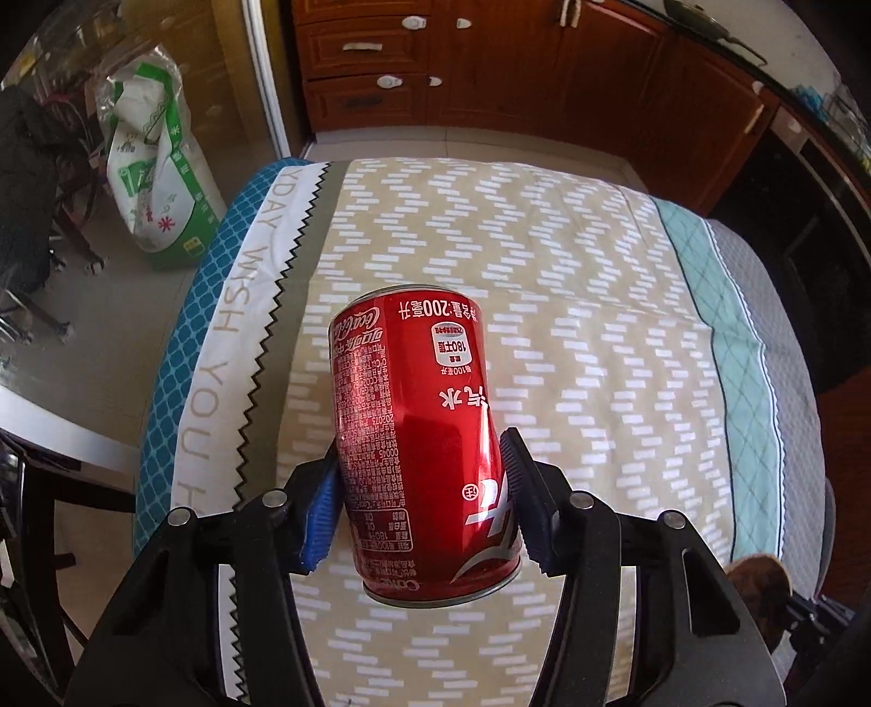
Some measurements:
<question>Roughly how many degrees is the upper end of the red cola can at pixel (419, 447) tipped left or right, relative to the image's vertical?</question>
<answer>Left by 9°</answer>
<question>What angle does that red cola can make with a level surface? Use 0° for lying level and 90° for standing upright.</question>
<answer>7°</answer>
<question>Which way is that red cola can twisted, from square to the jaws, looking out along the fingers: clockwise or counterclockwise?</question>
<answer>Counterclockwise</answer>
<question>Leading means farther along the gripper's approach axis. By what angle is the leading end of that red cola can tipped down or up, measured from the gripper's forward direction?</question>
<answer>Up by 58°</answer>
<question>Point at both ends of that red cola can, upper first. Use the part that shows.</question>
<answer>(395, 286) and (447, 605)</answer>
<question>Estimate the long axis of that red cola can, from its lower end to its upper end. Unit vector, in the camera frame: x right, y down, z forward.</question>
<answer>x=-0.17, y=-0.95, z=0.28</answer>
